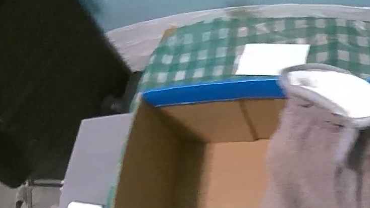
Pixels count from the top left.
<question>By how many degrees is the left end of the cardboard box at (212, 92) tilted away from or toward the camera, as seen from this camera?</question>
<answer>21 degrees away.</answer>
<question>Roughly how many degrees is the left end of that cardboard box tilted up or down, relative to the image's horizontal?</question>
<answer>5 degrees down.</answer>
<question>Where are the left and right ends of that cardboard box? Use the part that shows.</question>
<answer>(141, 101) and (284, 88)</answer>
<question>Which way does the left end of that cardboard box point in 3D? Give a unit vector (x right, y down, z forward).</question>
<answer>x=-0.90, y=0.06, z=0.42</answer>
